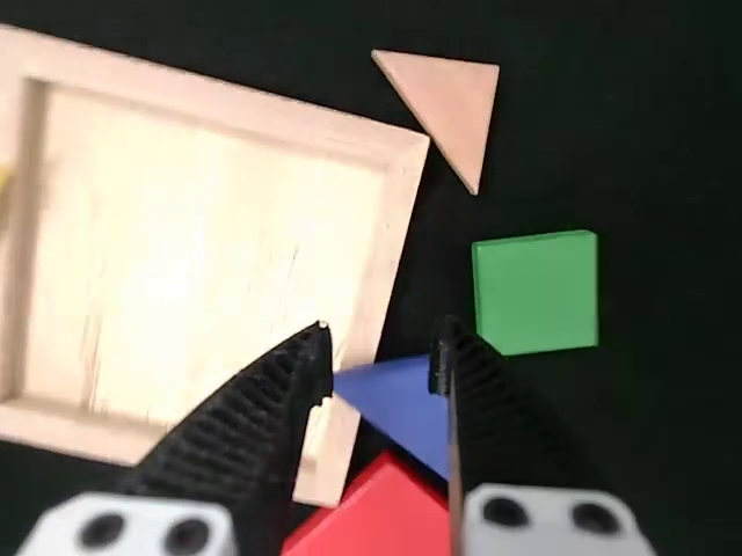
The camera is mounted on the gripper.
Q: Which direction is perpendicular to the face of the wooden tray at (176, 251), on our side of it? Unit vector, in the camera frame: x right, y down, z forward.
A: x=0.03, y=0.25, z=-0.97
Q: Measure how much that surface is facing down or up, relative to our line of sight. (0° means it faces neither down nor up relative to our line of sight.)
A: down by 12 degrees
